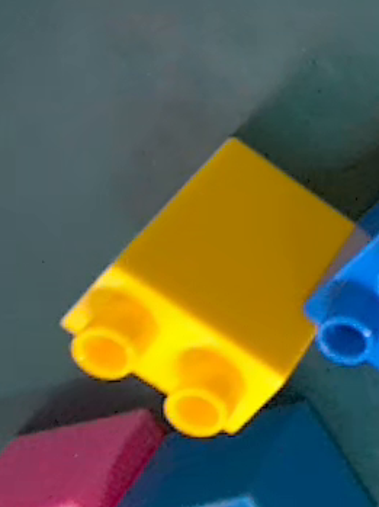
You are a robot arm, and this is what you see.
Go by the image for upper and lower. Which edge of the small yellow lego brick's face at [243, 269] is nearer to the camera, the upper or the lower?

Lower

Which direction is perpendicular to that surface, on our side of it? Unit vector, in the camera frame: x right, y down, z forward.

x=0.34, y=-0.40, z=-0.85

